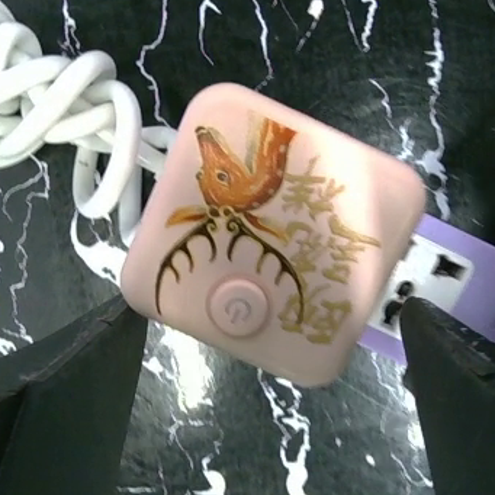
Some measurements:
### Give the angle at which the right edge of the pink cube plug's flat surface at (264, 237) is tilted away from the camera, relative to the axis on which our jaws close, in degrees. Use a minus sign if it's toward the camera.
0

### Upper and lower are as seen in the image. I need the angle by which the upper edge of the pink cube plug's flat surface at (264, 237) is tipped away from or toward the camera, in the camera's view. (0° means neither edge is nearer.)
6 degrees toward

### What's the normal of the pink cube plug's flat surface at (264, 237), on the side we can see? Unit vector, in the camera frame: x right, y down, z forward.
(-0.06, 0.12, -0.99)

